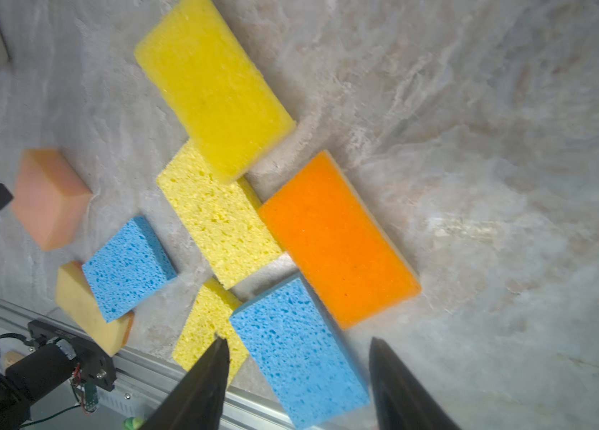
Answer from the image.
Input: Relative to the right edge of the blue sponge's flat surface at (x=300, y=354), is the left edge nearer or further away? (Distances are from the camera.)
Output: Further away.
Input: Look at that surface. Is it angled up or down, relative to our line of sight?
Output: Down.
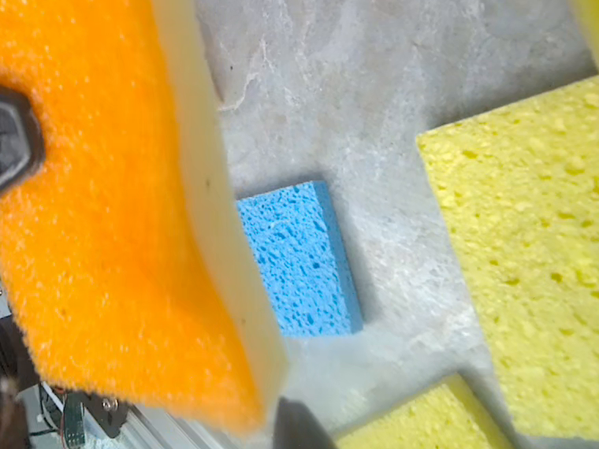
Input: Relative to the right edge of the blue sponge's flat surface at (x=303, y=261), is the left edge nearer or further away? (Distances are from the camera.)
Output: Further away.
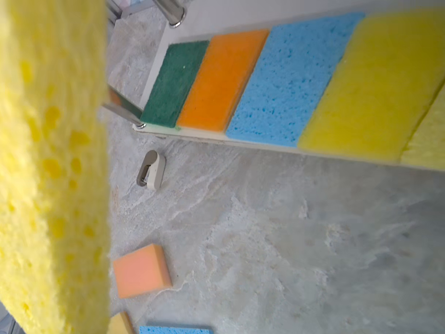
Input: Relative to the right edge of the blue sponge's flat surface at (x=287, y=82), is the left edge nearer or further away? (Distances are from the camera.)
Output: Further away.
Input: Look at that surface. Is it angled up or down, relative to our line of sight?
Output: Up.
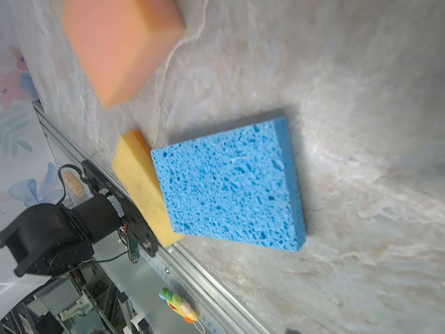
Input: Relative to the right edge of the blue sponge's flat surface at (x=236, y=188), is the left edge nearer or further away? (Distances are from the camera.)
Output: Further away.
